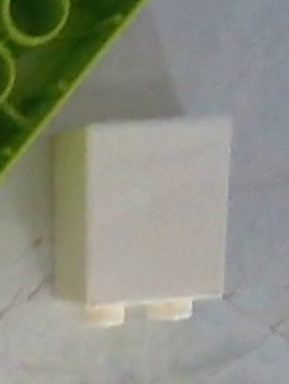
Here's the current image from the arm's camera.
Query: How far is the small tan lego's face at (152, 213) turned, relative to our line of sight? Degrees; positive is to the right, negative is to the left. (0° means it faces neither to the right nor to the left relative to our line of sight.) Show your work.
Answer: Normal (right, down, forward): x=0.52, y=-0.02, z=-0.85
Result: 32
